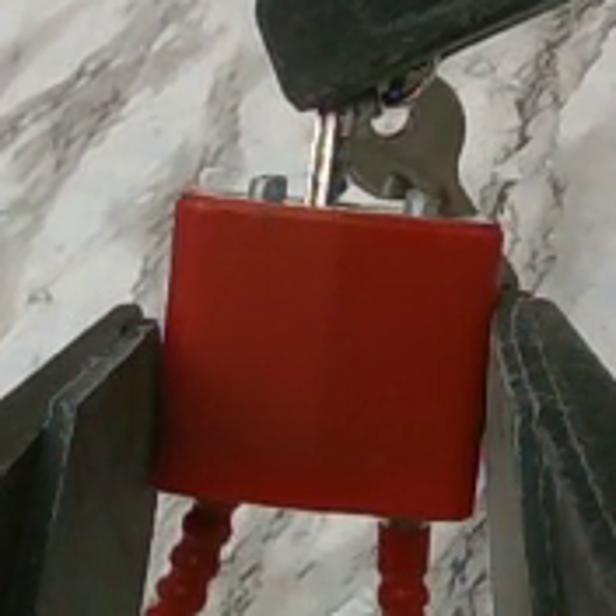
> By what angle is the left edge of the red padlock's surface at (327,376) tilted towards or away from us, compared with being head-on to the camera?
2 degrees away
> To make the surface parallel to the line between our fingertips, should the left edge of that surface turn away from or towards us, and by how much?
0 degrees
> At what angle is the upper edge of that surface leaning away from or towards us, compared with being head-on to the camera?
10 degrees towards
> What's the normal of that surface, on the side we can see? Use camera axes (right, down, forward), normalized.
x=-0.04, y=0.12, z=-0.99
